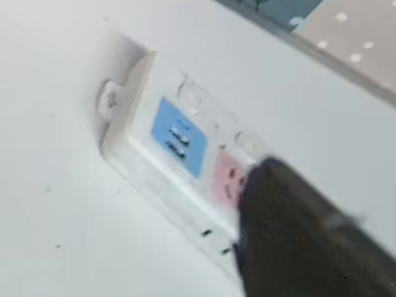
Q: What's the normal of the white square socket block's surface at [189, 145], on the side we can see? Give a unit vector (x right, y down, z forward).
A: x=0.63, y=-0.43, z=-0.65
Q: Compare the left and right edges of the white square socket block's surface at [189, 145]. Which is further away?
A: Right.
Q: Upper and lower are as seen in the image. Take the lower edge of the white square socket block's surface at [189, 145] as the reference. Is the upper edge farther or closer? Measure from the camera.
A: Farther.
